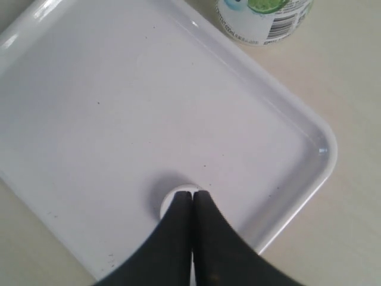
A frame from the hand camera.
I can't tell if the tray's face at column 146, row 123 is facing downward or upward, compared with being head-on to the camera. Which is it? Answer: Upward.
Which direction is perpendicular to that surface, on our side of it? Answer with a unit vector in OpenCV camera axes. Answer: [-0.04, -0.08, -1.00]
